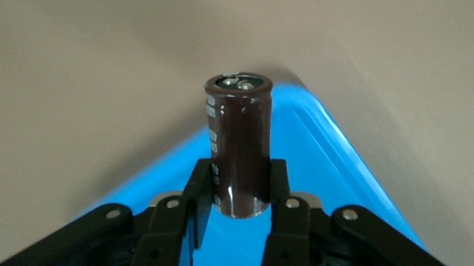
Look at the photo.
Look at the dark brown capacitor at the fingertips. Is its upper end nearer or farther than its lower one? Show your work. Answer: Ends: upper 236,72; lower 244,217
Axis, lower to upper (right, down, forward): [-0.06, -0.91, -0.41]
Result: nearer
